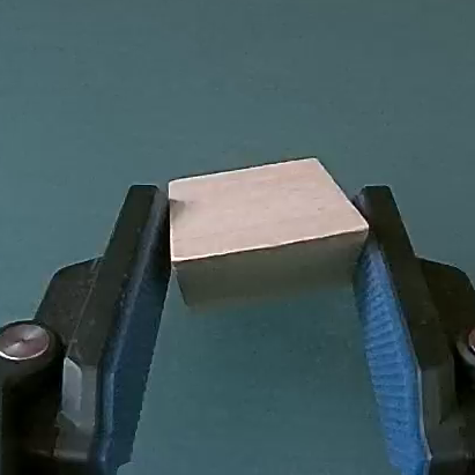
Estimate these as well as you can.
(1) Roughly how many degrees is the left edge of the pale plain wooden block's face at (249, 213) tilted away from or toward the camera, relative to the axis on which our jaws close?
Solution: Away by 5°.
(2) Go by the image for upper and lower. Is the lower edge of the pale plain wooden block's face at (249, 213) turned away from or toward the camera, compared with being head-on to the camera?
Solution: Toward.
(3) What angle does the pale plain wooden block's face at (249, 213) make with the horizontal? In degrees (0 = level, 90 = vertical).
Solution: 26°.
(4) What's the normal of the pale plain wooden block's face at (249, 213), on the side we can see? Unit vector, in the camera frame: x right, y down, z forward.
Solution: [-0.10, -0.79, -0.61]
